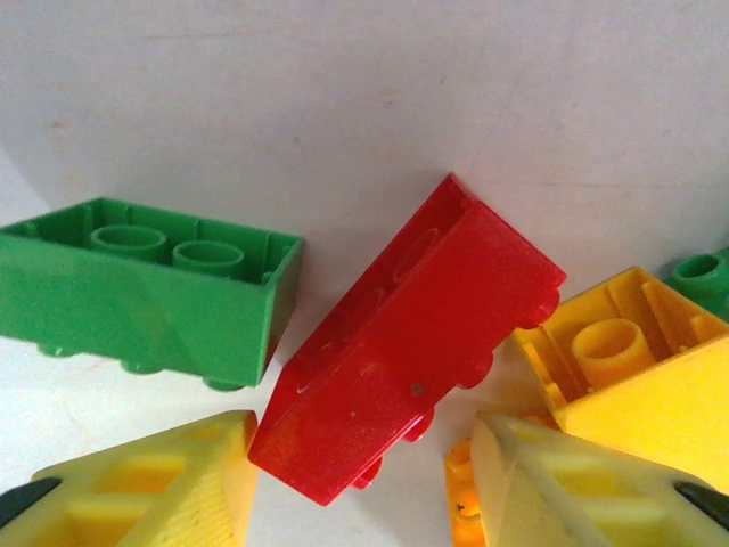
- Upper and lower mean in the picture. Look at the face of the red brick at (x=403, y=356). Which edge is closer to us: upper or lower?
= upper
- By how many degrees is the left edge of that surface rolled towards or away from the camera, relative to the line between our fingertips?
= away by 4 degrees
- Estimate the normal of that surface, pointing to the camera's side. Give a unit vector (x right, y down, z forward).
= (-0.08, 0.33, -0.94)
